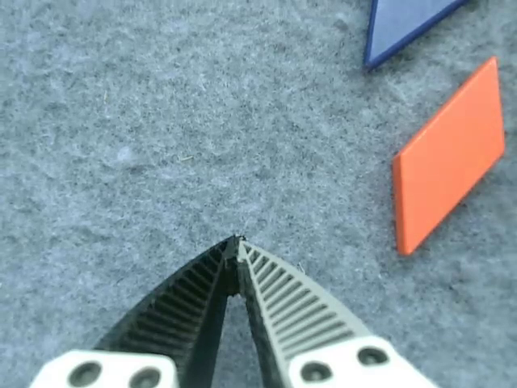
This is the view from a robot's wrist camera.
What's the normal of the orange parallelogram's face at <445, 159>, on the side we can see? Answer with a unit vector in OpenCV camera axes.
[-0.05, -0.08, -1.00]
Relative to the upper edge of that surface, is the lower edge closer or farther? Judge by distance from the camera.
closer
